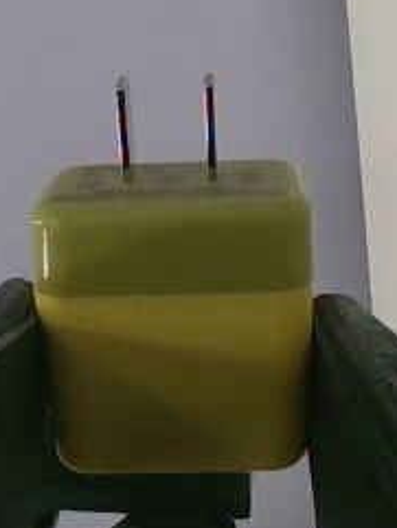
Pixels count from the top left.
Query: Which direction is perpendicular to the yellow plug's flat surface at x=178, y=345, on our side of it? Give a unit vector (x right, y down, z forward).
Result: (-0.04, 0.40, -0.92)
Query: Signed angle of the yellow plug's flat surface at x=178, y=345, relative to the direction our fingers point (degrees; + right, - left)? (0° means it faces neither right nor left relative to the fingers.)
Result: -3
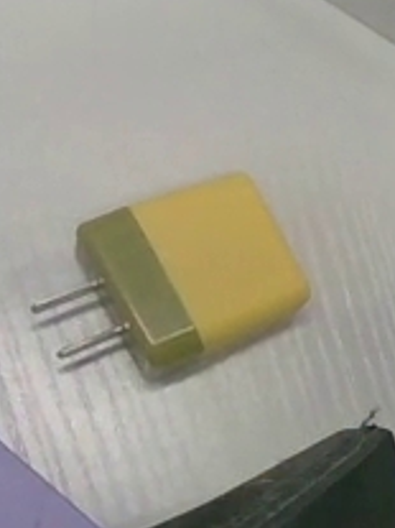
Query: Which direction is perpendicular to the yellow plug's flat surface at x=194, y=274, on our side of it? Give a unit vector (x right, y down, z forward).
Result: (0.12, -0.27, -0.96)
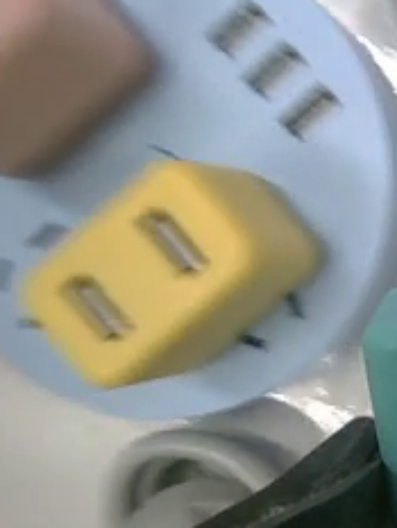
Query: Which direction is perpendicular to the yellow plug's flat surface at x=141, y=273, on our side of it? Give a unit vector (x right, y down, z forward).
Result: (-0.38, 0.04, -0.93)
